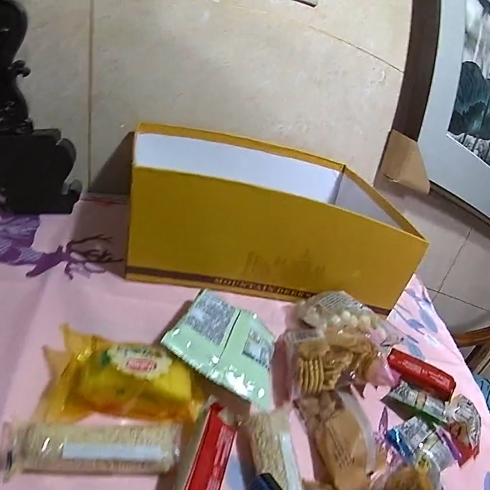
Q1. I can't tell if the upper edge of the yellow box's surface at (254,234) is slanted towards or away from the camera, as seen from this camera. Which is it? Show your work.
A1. Normal (right, down, forward): [0.18, 0.51, -0.84]
Result: Towards.

